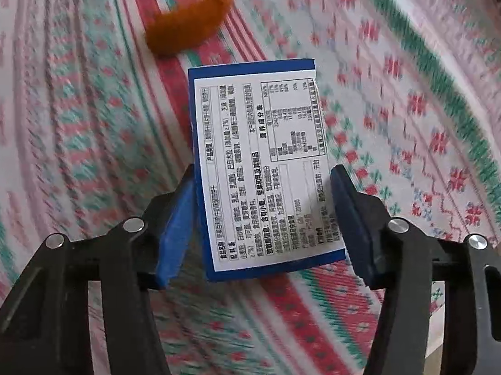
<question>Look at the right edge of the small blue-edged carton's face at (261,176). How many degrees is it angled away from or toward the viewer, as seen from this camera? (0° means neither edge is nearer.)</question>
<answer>Away from the viewer by 8 degrees.</answer>
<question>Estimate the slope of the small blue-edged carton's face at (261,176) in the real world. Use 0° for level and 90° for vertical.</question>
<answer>7 degrees.</answer>
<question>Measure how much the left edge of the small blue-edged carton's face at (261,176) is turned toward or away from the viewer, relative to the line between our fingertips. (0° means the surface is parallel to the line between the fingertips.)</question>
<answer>Toward the viewer by 9 degrees.</answer>
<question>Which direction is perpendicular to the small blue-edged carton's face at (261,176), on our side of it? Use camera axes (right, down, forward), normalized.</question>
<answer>(0.10, 0.02, -0.99)</answer>
